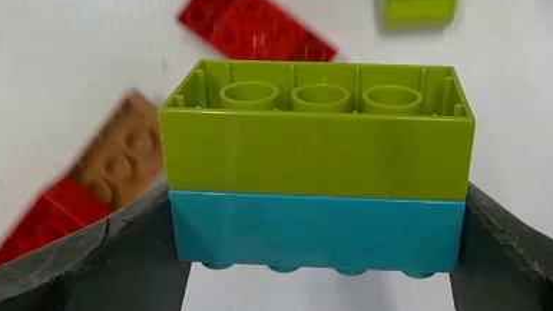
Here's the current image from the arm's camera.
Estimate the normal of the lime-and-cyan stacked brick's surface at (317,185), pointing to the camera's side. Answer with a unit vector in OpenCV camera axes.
[-0.14, 0.45, -0.88]
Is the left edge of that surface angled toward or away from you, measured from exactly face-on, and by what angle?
away from me by 5°
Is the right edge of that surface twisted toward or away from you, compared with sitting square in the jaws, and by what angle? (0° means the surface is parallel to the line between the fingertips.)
toward me by 2°
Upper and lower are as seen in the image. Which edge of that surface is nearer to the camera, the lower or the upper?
the upper edge
